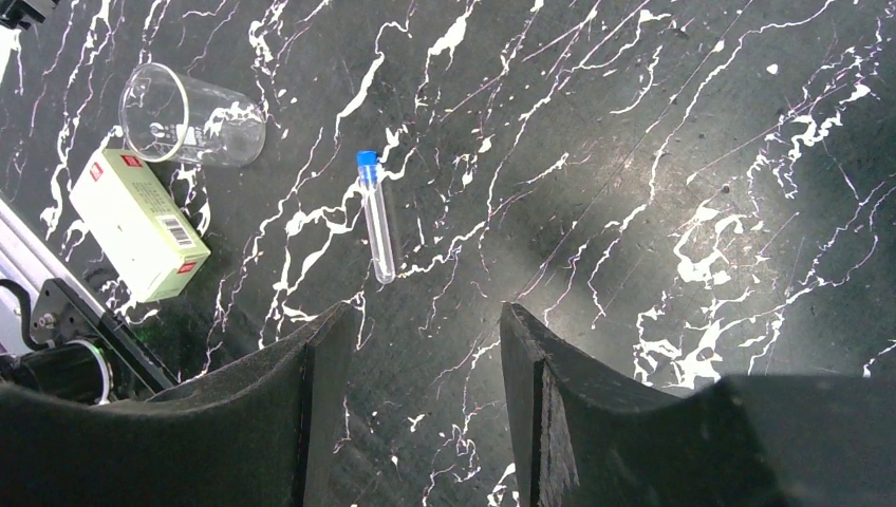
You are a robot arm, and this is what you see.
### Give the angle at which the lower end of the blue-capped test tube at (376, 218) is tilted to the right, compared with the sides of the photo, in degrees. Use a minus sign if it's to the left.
9

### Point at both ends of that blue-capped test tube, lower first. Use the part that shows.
(387, 283) and (365, 150)

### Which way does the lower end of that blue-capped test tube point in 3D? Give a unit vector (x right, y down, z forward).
[0.16, 0.99, 0.03]

